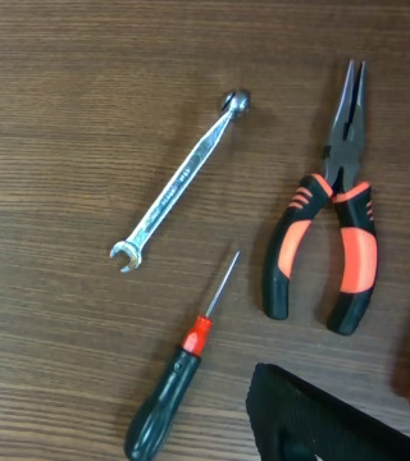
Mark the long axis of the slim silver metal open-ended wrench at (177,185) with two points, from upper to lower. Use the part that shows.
(244,92) and (117,268)
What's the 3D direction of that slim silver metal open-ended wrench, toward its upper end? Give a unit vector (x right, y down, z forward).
x=0.59, y=-0.81, z=-0.04
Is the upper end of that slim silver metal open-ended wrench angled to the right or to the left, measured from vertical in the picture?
Right.
